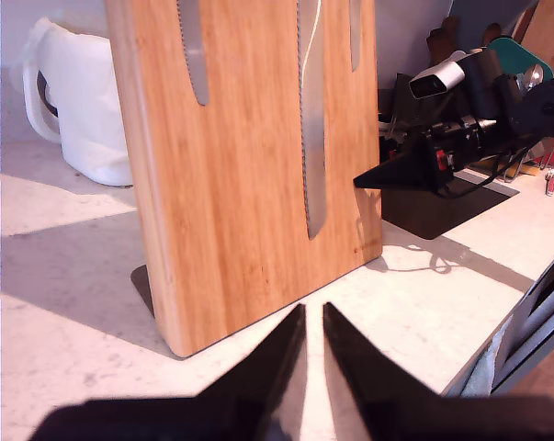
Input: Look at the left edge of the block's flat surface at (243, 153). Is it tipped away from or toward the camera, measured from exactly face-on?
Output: Toward.
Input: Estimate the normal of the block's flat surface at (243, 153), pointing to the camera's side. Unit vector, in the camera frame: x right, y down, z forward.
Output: [0.73, 0.10, -0.67]
